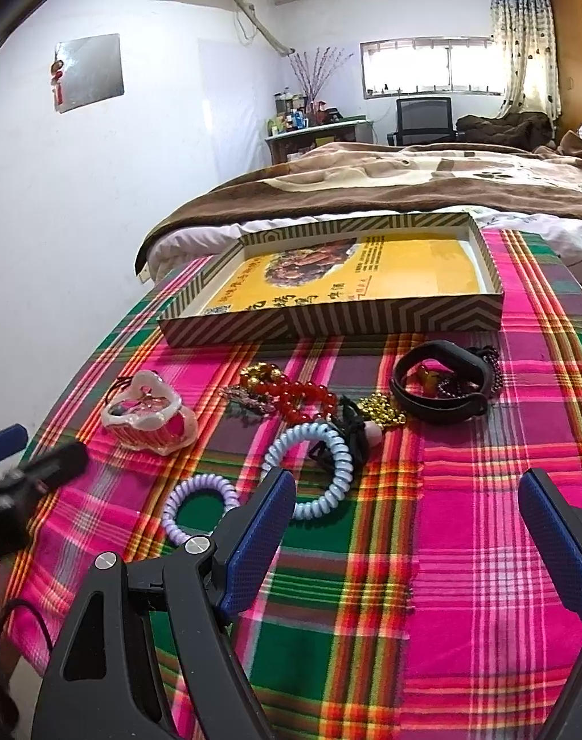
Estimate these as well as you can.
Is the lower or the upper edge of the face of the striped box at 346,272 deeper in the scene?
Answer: the upper edge
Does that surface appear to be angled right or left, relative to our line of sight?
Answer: left
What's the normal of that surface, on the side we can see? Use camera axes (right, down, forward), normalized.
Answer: (-0.28, -0.74, -0.61)
